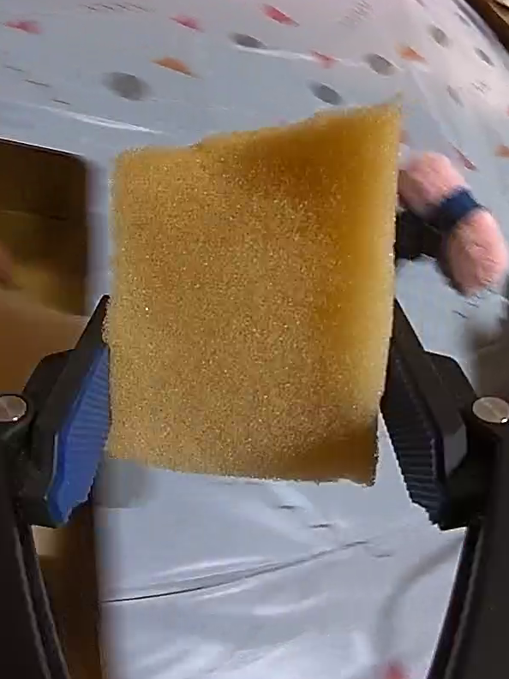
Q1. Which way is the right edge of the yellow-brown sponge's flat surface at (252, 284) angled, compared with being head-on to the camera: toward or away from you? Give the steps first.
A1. Normal (right, down, forward): [-0.19, 0.20, -0.96]
Result: toward

